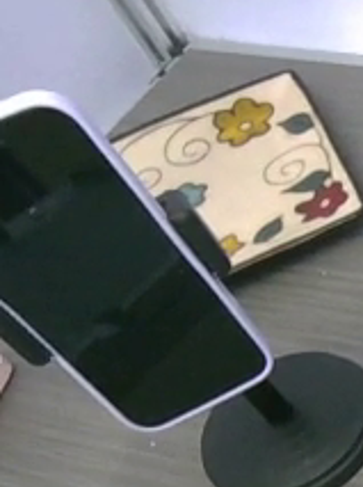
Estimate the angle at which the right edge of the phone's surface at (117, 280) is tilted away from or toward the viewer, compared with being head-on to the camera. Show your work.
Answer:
Normal (right, down, forward): [0.11, 0.42, -0.90]
Result: 4° away from the viewer
